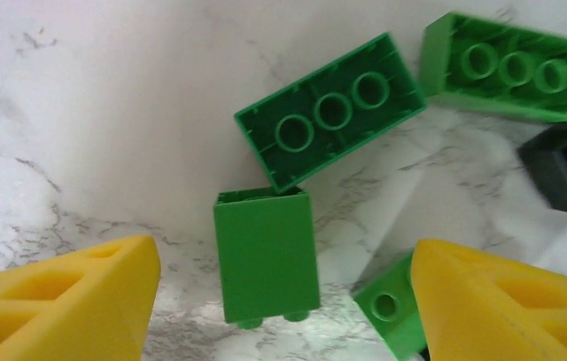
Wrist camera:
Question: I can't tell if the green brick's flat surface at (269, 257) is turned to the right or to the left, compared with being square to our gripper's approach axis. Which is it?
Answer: Right.

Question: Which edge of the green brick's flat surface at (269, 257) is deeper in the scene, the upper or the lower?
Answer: Lower.

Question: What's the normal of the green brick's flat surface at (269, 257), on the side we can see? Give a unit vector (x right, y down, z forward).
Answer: (0.12, 0.08, -0.99)

